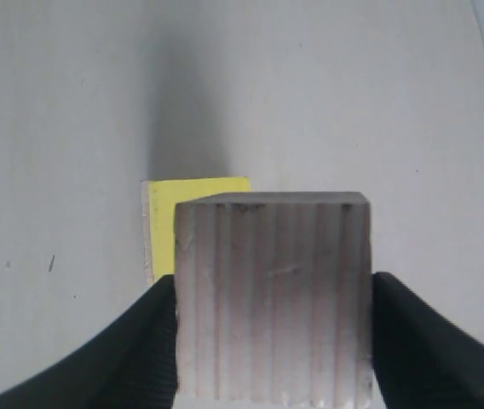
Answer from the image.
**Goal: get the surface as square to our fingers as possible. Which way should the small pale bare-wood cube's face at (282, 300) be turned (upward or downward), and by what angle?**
Turn it downward by 22°.

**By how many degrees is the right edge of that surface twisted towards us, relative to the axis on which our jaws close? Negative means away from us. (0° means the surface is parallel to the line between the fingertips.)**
8

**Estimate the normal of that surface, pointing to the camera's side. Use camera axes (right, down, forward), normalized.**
(-0.18, 0.00, -0.98)

